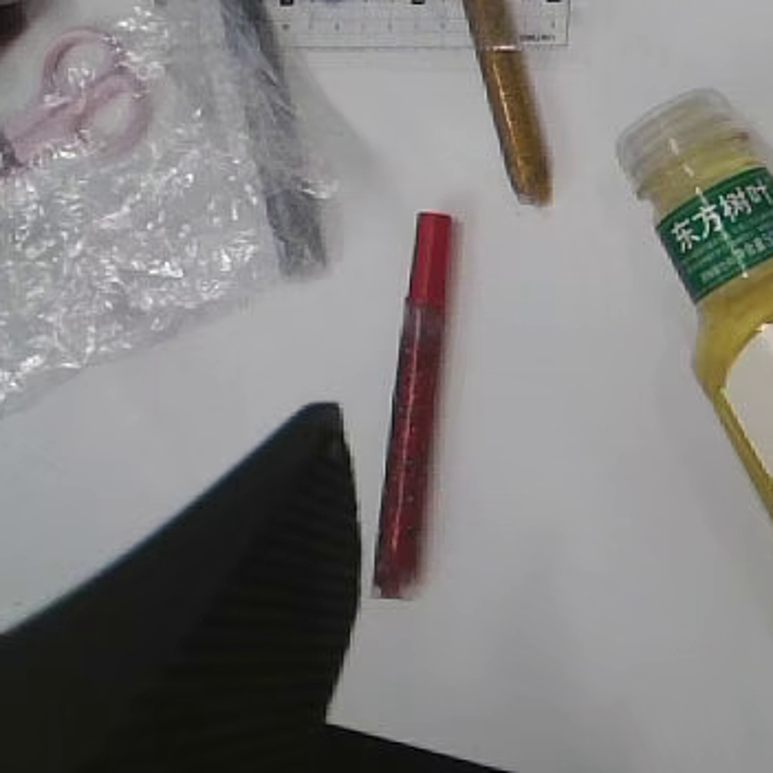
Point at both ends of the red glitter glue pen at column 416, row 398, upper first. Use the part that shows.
column 436, row 213 and column 393, row 598
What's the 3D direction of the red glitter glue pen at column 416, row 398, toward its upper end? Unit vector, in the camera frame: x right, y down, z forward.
(0.09, -0.99, -0.07)
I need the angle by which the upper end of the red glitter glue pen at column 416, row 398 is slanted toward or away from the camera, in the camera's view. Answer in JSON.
{"direction": "toward", "degrees": 5}
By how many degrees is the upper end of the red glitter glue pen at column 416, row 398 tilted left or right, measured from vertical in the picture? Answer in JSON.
{"direction": "right", "degrees": 6}
